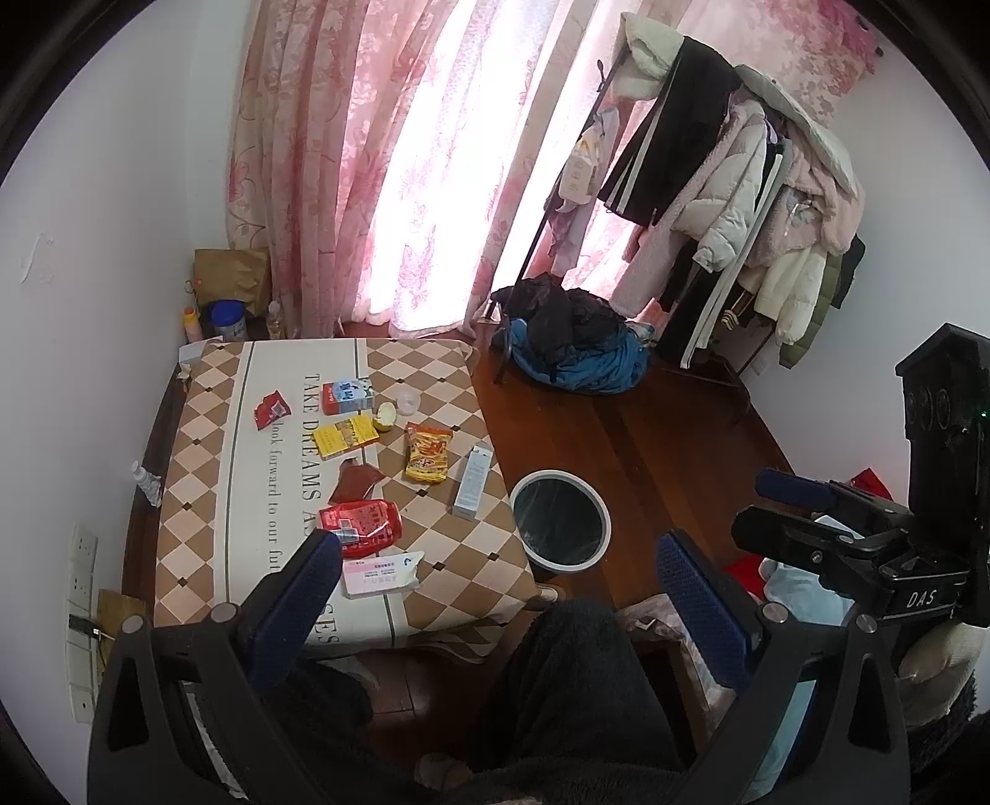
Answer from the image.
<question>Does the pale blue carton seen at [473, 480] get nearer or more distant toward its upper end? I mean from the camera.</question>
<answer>more distant</answer>
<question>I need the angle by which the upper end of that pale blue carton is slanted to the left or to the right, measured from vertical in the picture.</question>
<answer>right by 15°</answer>
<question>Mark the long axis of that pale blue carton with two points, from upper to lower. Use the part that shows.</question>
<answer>[483, 442] and [463, 517]</answer>
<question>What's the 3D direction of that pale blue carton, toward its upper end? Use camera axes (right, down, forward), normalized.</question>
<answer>x=0.18, y=-0.65, z=0.74</answer>
